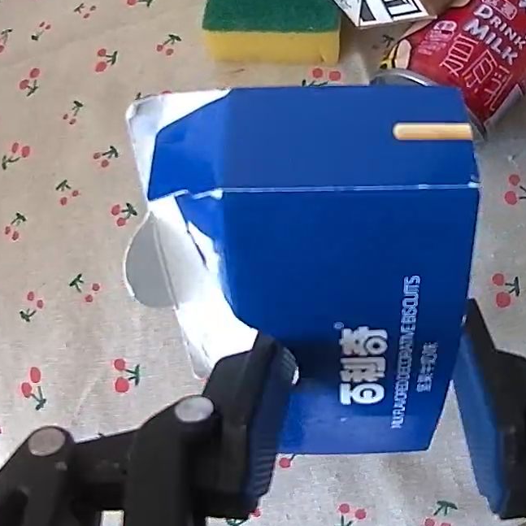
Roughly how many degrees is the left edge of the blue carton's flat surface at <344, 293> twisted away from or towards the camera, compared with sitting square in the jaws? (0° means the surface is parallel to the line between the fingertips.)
3° towards the camera
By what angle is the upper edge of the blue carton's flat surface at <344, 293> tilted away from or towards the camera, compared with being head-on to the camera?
40° towards the camera
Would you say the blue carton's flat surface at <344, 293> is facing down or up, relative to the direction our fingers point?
Down
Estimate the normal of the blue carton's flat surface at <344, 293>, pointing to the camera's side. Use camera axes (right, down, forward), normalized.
x=-0.13, y=0.59, z=-0.80
